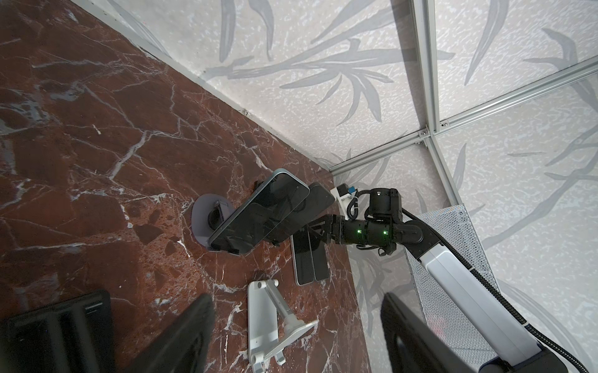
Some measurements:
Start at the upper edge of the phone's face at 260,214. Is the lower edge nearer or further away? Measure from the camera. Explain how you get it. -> Normal (right, down, forward): (0.40, 0.65, -0.64)
Result: further away
